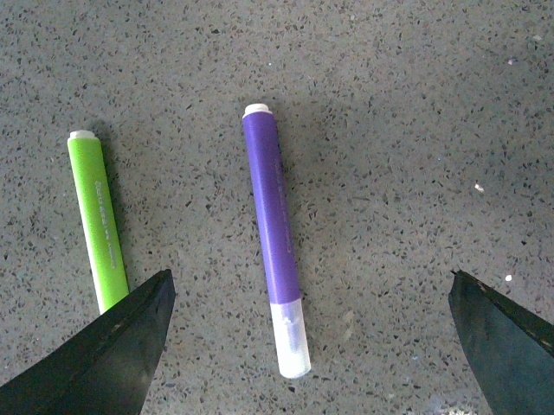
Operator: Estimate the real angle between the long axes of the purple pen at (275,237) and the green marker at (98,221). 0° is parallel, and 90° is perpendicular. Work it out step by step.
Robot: Ends: upper (256,103); lower (296,377)
Axis, lower to upper (right, down, forward): [-0.14, -0.99, 0.08]
Other ends: upper (81,130); lower (115,309)
Other axis, lower to upper: [-0.21, -0.98, 0.06]
Result: 4°
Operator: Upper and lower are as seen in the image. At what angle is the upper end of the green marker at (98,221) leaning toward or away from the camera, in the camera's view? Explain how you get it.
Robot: Ends: upper (81,130); lower (115,309)
Axis, lower to upper (right, down, forward): [-0.21, -0.98, 0.06]
Result: away by 7°
